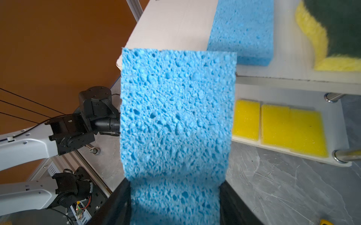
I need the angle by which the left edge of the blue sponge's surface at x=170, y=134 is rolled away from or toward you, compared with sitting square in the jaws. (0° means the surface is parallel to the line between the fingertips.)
Away from me by 2 degrees.
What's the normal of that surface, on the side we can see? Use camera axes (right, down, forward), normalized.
x=0.01, y=0.07, z=-1.00
